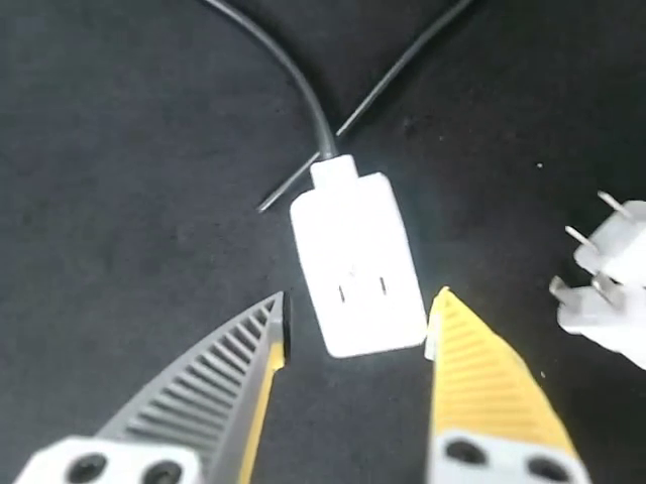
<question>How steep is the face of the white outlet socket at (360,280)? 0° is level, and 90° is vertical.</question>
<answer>14 degrees</answer>
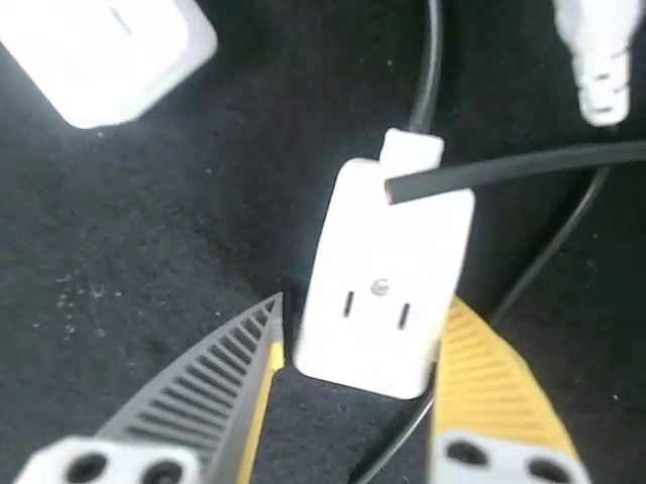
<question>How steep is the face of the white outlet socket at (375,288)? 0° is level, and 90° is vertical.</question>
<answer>7 degrees</answer>
